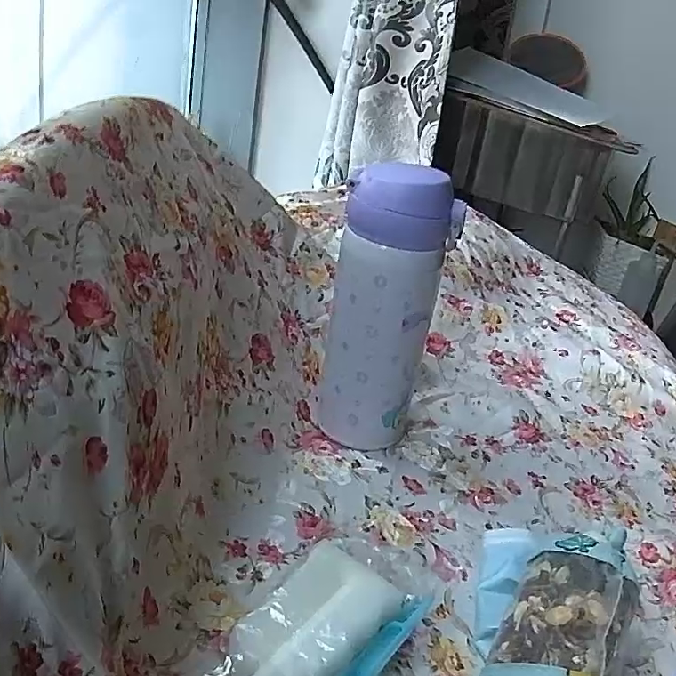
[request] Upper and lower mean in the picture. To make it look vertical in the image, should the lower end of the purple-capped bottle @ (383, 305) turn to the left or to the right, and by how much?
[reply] Turn it to the right by 13°.
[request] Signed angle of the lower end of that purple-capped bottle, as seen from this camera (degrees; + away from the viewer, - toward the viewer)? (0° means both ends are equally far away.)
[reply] 25
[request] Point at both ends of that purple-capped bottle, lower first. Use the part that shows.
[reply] (349, 446) and (415, 164)
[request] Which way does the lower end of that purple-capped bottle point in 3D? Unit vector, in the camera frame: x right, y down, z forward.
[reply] [-0.18, 0.87, 0.46]
